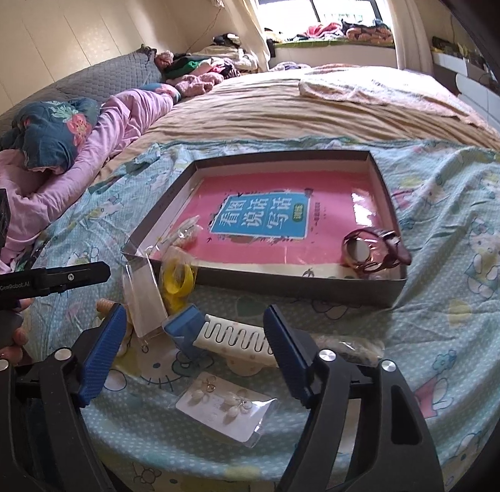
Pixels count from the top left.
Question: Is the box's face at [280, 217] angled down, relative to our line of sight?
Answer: No.

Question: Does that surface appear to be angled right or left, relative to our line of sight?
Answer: Left.

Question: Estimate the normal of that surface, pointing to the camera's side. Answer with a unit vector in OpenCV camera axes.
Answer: [-0.21, -0.67, -0.72]

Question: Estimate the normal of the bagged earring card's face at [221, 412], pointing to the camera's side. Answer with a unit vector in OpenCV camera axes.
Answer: [-0.24, -0.78, -0.57]

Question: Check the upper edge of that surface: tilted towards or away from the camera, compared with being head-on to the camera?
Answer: Away from the camera.

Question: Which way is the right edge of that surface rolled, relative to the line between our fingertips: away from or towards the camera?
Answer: Towards the camera.

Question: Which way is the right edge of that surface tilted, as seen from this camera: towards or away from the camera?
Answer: Towards the camera.

